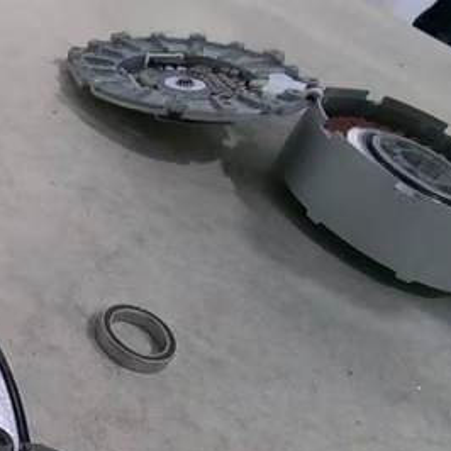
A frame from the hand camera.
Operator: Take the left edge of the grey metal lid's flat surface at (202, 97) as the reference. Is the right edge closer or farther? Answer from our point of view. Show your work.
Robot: Normal (right, down, forward): [0.29, -0.81, -0.51]
Result: farther
